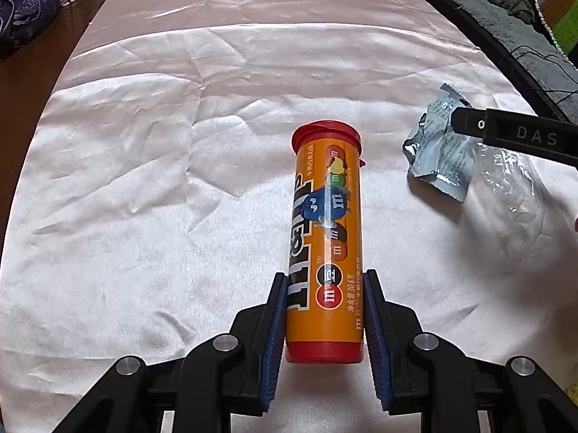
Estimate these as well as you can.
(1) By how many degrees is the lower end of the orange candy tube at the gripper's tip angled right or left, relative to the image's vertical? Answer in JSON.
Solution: {"direction": "none", "degrees": 0}
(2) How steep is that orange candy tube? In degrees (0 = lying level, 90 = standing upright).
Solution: 4°
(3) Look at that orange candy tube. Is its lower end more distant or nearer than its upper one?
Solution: Nearer
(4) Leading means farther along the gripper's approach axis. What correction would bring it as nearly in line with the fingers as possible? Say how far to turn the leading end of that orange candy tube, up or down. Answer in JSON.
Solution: {"turn": "down", "degrees": 45}
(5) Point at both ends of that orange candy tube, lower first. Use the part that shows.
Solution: (x=326, y=364) and (x=328, y=120)
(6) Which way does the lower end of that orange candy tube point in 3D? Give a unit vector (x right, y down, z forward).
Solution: x=-0.06, y=0.89, z=-0.44
